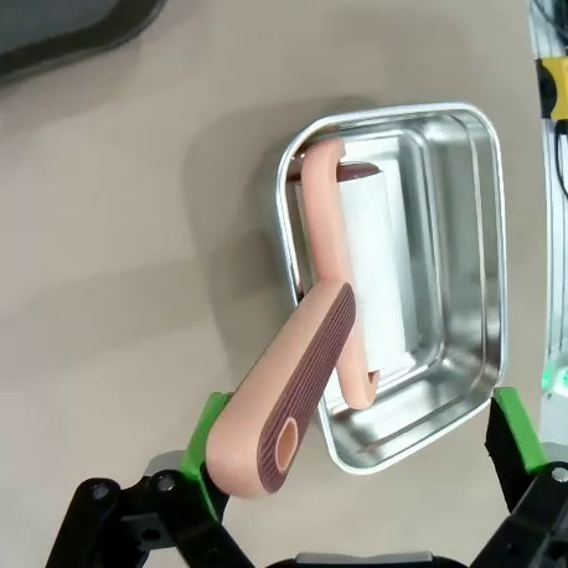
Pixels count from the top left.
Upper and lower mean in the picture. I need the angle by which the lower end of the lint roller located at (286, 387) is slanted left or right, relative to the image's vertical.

Left by 29°.

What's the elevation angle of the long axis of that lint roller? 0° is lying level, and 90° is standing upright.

48°.

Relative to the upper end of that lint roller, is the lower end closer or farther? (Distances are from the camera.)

Closer.

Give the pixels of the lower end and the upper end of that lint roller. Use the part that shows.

(228, 493) and (344, 281)

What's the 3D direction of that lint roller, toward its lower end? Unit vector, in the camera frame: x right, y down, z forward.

x=-0.33, y=0.39, z=-0.86

